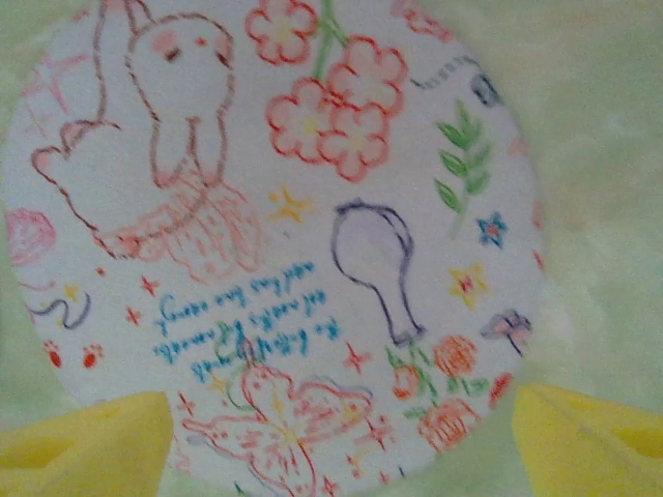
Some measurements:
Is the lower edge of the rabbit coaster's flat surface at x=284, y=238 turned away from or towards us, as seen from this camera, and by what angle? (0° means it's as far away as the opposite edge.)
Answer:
13 deg away from us
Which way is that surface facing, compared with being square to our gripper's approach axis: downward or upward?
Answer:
upward
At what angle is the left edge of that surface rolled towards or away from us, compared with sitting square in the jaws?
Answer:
2 deg away from us
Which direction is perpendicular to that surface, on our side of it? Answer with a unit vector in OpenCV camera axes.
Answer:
(-0.05, 0.24, -0.97)
